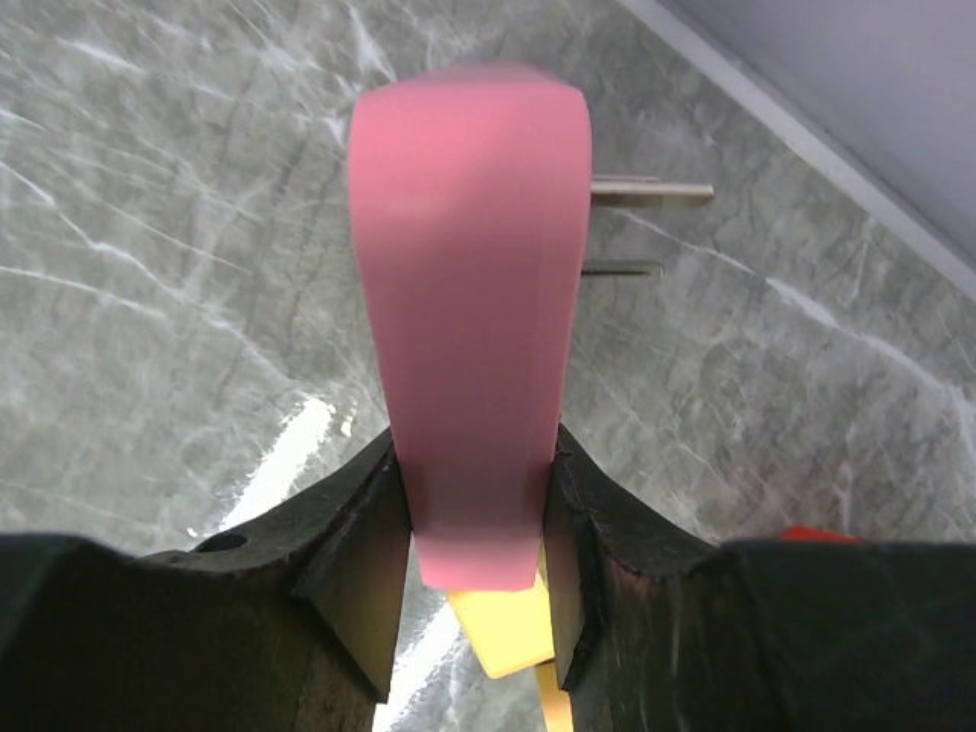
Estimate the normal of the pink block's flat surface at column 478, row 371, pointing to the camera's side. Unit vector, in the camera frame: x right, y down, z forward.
x=0.02, y=0.69, z=-0.72
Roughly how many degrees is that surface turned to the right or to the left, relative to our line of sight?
Right by 1 deg
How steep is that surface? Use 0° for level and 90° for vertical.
35 deg
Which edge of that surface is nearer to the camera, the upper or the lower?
Upper
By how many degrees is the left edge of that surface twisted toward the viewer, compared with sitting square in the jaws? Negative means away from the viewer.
2
